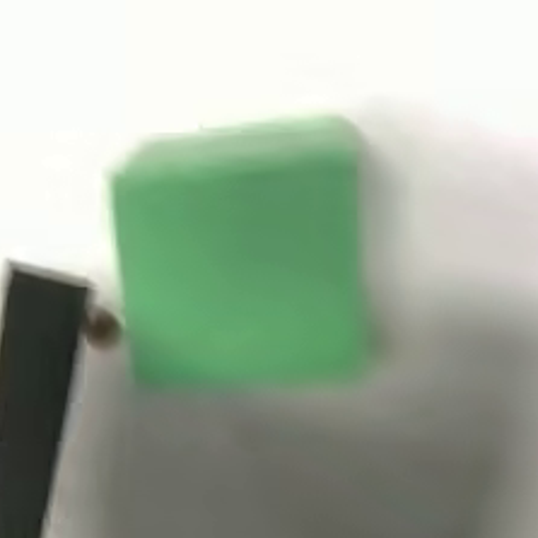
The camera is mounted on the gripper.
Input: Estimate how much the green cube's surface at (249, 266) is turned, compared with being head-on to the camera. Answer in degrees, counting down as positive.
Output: 16
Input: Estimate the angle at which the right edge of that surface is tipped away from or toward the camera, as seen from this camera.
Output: toward by 2°
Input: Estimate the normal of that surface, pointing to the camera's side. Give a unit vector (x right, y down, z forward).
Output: x=-0.02, y=0.27, z=-0.96
